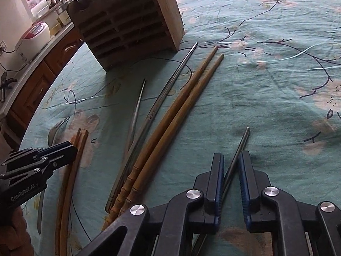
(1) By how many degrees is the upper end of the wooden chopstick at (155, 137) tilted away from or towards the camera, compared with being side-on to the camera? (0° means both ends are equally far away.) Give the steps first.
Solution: Ends: upper (218, 47); lower (104, 231)
Axis, lower to upper (right, down, forward): [0.50, -0.79, 0.35]
Result: Away by 22 deg
